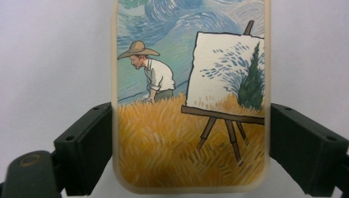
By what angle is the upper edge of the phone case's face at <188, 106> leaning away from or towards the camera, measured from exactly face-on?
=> 3 degrees towards
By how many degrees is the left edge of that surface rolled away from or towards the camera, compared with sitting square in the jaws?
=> 1 degree away
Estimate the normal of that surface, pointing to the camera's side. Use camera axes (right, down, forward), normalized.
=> x=-0.03, y=0.01, z=-1.00
